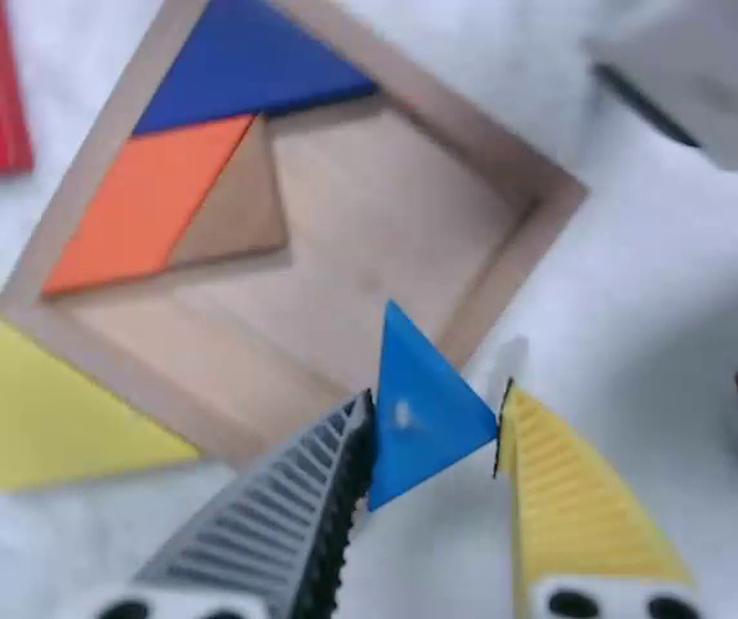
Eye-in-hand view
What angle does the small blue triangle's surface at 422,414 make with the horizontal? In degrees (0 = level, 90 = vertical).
21 degrees
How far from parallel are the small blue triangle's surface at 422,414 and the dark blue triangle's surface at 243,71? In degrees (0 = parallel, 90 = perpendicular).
21 degrees
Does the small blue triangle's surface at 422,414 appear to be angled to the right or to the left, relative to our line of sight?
to the right
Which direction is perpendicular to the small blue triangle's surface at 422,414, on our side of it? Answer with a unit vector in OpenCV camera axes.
[0.23, 0.02, -0.97]
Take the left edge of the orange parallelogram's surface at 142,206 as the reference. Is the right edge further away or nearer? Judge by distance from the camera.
nearer
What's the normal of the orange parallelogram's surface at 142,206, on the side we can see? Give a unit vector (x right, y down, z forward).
[-0.14, 0.13, -0.98]
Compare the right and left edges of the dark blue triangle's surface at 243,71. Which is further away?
the left edge
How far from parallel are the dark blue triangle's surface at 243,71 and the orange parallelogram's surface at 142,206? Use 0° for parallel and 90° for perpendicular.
1 degree
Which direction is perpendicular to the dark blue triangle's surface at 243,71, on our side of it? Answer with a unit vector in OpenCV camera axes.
[-0.12, 0.13, -0.98]
